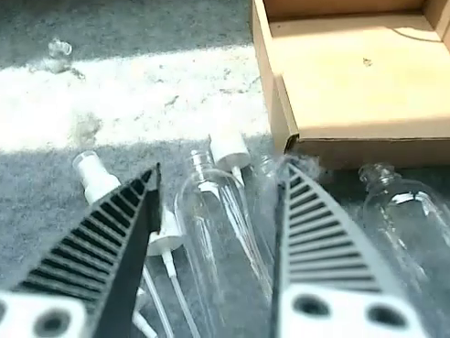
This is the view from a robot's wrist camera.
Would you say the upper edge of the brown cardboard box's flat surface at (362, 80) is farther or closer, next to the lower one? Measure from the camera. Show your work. Normal (right, down, forward): (0.06, -0.49, -0.87)
Result: farther
